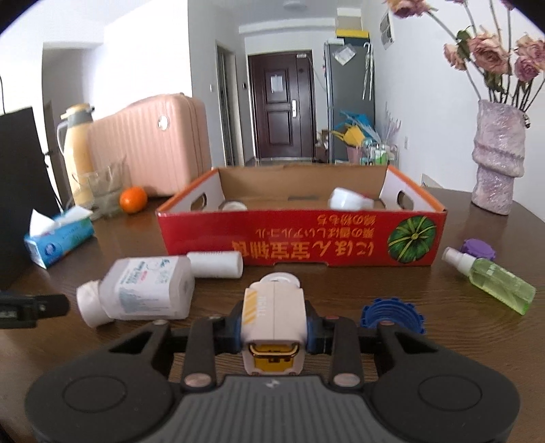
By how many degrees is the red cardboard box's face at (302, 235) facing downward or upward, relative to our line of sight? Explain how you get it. Normal (right, down, forward): x=-0.12, y=0.46, z=-0.88
Result: 30° downward.
